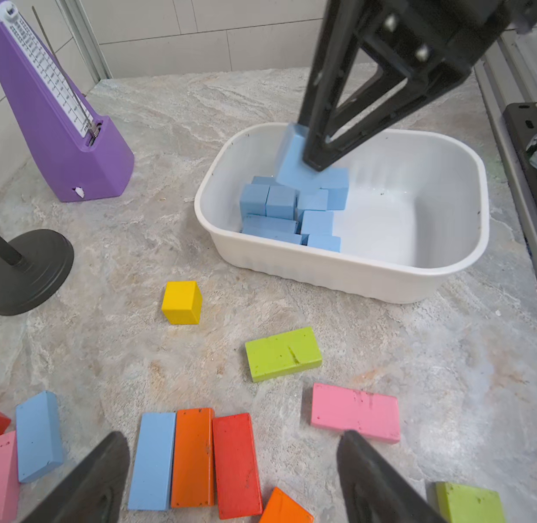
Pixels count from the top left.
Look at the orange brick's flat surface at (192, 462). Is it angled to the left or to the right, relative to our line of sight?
To the left
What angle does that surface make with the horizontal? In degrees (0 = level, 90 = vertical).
1 degree
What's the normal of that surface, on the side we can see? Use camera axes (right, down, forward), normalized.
[-0.08, -0.59, -0.80]
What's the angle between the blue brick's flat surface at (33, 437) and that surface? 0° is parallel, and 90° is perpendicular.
1 degree
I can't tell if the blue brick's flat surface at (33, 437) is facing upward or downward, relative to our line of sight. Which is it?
Upward
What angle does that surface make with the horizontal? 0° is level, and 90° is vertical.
1 degree
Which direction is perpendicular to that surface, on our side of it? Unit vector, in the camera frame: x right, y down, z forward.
[-0.06, -0.58, -0.81]
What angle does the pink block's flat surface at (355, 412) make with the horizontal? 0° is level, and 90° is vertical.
1 degree
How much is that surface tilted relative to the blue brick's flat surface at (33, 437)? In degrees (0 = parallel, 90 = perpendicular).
0 degrees
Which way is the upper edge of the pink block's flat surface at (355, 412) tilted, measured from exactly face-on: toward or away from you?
Away from me
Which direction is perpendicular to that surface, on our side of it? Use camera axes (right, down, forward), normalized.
[-0.06, -0.59, -0.81]
